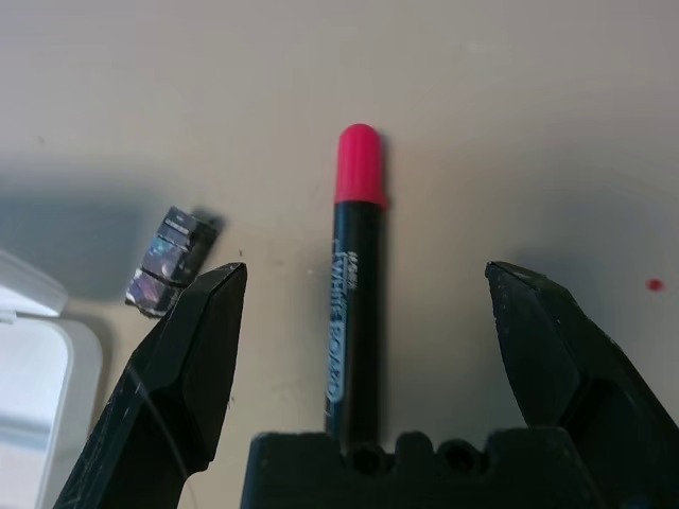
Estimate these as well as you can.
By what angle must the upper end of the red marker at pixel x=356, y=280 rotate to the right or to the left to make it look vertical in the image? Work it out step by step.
Ends: upper x=363, y=124; lower x=349, y=443
Result: turn it left by 3 deg
